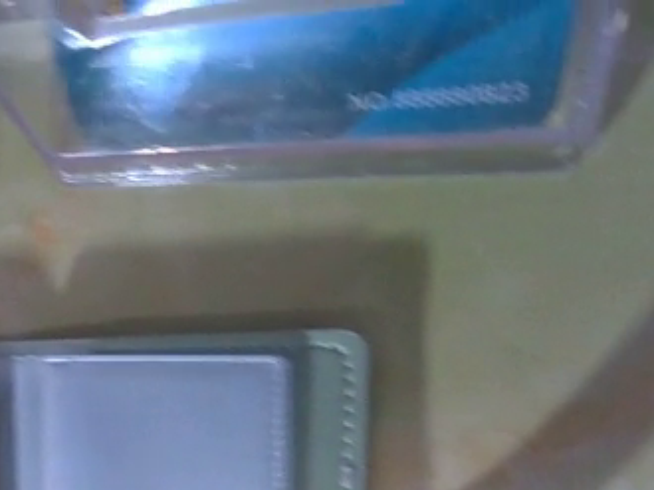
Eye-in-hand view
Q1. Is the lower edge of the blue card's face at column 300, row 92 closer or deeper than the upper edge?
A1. Deeper.

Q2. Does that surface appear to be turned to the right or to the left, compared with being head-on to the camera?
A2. Left.

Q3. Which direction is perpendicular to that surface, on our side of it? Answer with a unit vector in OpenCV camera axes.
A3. x=-0.15, y=0.71, z=-0.68

